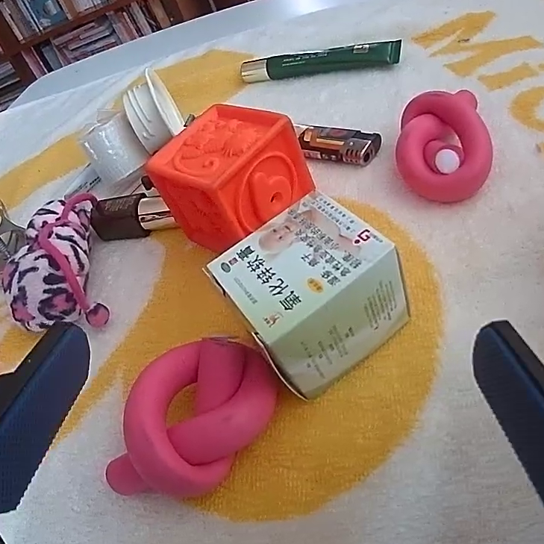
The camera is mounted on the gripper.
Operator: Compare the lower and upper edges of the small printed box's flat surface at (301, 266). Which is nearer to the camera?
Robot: The lower edge
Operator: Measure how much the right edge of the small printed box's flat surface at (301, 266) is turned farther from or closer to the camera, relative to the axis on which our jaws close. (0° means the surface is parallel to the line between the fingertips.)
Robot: Closer to the camera by 19°
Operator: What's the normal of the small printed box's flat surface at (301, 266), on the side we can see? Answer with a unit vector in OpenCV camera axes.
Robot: [-0.32, -0.61, -0.73]
